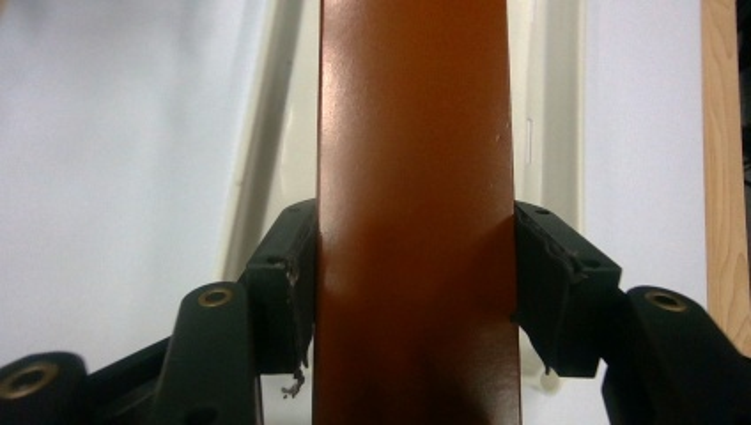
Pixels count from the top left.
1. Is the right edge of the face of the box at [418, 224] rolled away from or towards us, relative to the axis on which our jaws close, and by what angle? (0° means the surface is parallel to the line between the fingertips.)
0°
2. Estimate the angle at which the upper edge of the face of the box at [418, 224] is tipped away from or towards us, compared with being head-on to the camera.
5° away from us
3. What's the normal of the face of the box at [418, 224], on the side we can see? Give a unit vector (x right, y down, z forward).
(0.00, -0.12, -0.99)
